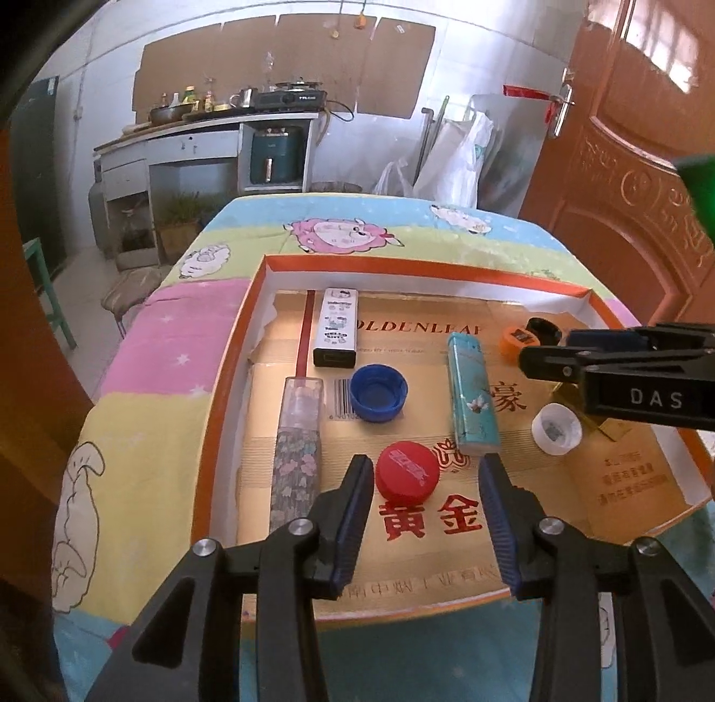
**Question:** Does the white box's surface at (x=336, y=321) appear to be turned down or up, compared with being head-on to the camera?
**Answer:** up

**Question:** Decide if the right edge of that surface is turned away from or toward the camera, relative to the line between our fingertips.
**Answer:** away

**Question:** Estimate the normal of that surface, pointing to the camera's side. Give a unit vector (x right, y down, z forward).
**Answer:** (0.07, -0.79, -0.61)

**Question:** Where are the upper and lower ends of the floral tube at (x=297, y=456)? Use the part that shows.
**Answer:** (x=308, y=377) and (x=290, y=535)

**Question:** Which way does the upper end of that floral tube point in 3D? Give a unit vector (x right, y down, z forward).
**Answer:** (0.05, -0.71, 0.70)

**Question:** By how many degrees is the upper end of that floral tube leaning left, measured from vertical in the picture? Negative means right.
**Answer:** -6

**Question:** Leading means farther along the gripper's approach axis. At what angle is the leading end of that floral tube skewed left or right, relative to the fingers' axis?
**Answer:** left by 7°

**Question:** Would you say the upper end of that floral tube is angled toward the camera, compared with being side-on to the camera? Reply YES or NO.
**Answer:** NO

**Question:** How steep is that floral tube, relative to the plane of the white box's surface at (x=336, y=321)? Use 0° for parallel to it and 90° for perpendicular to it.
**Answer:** 8°

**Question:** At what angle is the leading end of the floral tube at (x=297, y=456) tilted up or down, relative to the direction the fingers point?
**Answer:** up by 34°

